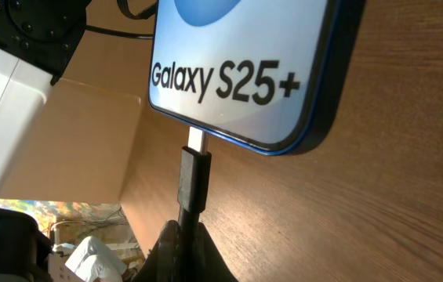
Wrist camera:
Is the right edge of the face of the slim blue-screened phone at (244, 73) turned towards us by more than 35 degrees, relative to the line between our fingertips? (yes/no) Yes.
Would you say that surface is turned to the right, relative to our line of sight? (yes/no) No.
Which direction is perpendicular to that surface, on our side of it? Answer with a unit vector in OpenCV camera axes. [-0.75, 0.01, -0.66]
